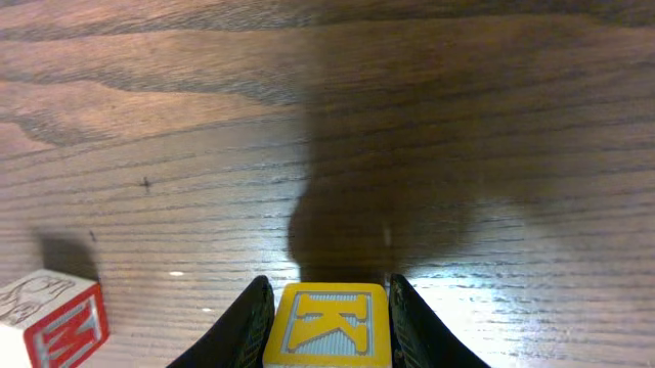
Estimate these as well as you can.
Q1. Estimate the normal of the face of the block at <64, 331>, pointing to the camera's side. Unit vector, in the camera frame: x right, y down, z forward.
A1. x=0.96, y=0.10, z=-0.25

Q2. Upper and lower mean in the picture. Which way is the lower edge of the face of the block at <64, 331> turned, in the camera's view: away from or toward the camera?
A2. away from the camera

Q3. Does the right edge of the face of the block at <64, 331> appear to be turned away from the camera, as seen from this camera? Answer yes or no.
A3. yes

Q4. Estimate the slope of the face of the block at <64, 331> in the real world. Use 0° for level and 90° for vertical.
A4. 88°

